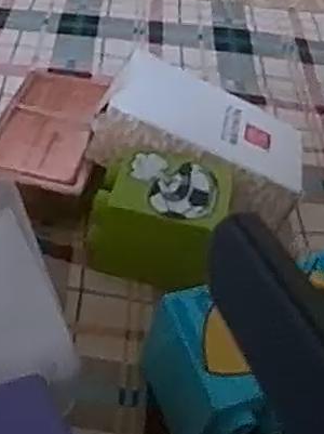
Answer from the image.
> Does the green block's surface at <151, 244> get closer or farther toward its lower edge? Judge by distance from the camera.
farther
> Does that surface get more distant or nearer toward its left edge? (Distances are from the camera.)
more distant
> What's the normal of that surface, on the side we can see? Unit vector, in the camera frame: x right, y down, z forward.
x=-0.16, y=0.62, z=-0.77
